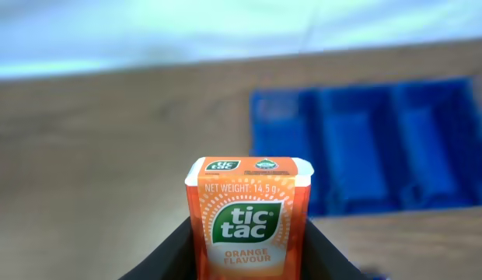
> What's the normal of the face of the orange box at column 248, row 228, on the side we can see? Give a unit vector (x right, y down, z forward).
(-0.02, 0.24, -0.97)
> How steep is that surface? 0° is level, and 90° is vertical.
34°
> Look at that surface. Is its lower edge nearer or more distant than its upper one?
More distant
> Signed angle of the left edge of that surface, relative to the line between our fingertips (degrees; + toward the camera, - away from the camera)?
3
